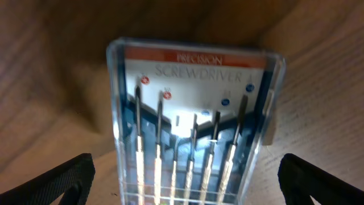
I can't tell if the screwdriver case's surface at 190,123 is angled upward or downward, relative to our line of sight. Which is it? Down
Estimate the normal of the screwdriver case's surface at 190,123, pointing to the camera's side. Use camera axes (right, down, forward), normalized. [-0.05, 0.41, -0.91]
